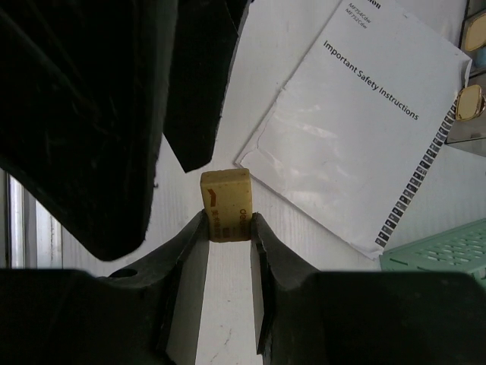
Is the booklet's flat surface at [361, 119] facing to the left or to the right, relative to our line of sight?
Right
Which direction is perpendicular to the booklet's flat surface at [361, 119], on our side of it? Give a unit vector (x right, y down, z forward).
(0.17, -0.06, -0.98)
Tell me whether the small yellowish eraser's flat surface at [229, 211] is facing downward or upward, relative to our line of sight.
Down
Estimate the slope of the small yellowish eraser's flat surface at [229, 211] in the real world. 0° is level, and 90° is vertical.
34°
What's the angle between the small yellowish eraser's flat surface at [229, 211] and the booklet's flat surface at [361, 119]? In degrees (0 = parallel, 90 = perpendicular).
35°
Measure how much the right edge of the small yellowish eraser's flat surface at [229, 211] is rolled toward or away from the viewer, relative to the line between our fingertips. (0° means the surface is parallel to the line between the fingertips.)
Away by 2°
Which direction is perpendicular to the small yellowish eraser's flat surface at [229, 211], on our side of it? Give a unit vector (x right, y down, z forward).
(0.03, 0.51, -0.86)
